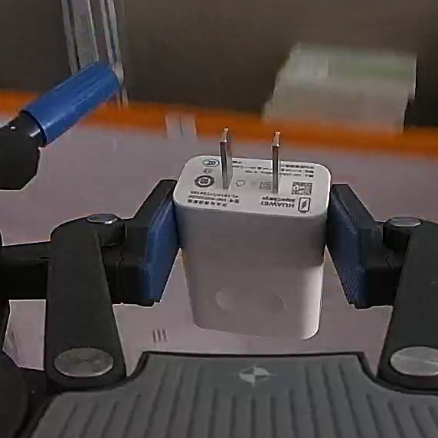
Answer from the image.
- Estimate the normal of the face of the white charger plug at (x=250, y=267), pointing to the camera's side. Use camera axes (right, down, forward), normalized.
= [-0.18, 0.62, -0.77]
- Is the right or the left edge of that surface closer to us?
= Right
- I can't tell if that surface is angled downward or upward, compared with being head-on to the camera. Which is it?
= Down
